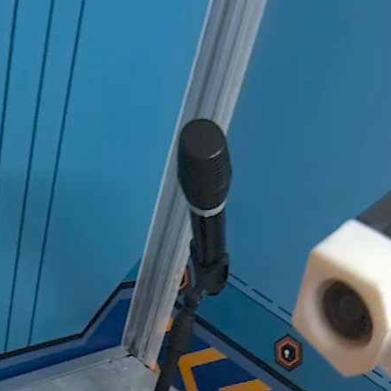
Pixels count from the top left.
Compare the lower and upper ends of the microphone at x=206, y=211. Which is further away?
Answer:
lower
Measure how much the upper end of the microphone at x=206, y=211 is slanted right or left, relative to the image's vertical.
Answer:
left by 5 degrees
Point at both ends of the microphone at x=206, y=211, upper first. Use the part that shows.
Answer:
x=199, y=118 and x=212, y=295
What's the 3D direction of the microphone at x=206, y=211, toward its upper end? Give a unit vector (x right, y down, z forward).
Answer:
x=-0.05, y=-0.56, z=-0.83
